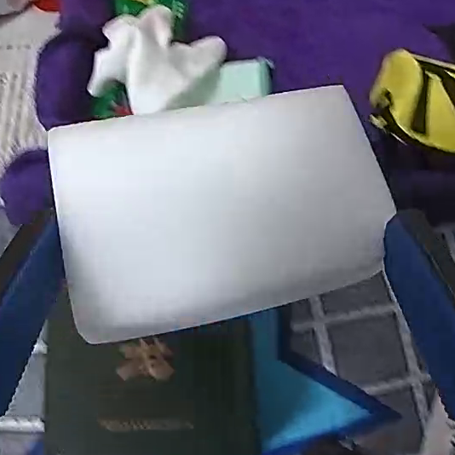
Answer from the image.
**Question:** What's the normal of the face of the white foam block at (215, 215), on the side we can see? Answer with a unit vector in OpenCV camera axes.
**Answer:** (0.13, -0.22, -0.97)

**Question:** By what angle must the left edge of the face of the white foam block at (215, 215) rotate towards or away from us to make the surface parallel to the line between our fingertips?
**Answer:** Turn it 6 degrees away from us

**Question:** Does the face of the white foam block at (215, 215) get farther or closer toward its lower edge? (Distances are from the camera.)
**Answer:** Closer

